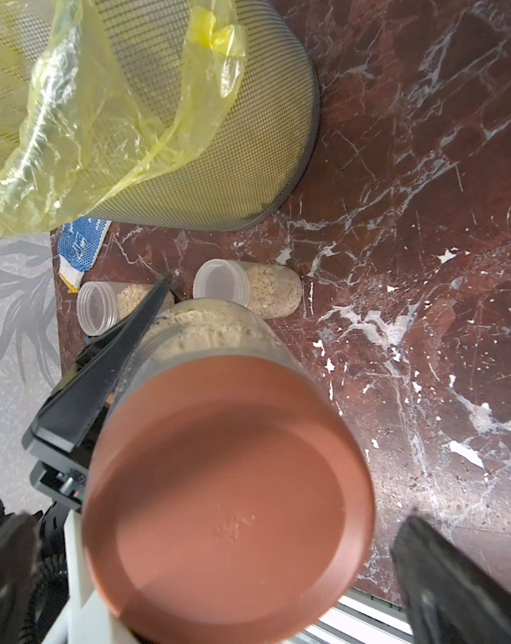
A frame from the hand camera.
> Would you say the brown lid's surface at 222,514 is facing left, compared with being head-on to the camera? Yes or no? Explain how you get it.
Normal (right, down, forward): [0.22, 0.22, -0.95]
Result: No.
